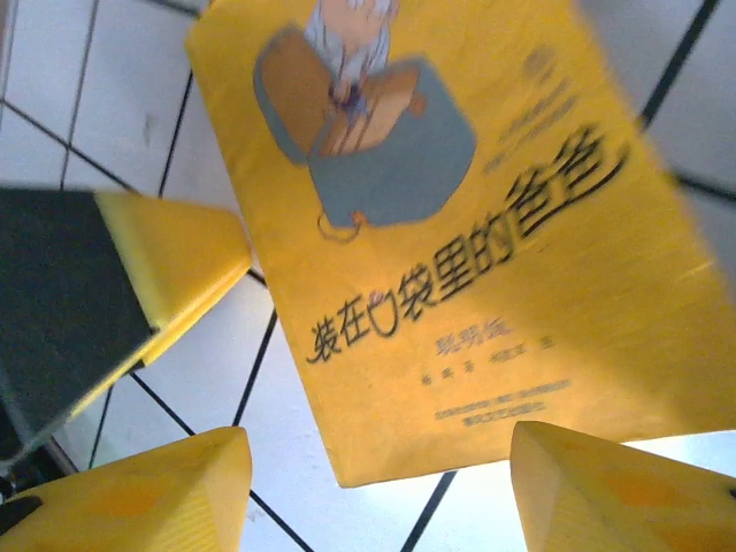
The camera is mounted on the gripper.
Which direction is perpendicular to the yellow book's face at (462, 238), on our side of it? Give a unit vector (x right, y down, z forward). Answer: (-0.57, 0.07, -0.82)
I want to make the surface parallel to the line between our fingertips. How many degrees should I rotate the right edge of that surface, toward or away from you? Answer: Turn it away from me by 34°.
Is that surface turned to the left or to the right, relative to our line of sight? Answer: Left.
